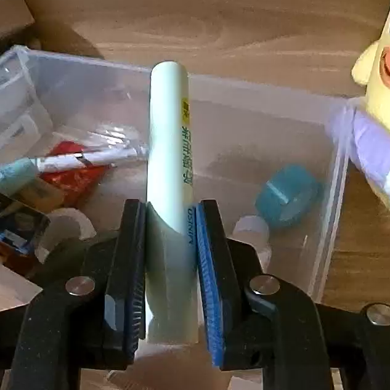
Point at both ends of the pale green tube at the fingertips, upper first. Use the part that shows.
(170, 61) and (170, 343)
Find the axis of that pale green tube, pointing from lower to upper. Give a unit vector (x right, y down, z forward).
(-0.04, -0.87, 0.49)
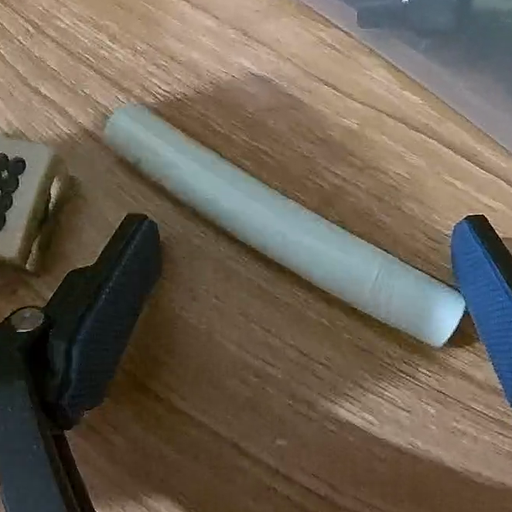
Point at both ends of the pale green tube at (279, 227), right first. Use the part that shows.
(456, 327) and (110, 114)
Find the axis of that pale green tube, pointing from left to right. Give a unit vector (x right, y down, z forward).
(0.82, 0.53, -0.20)
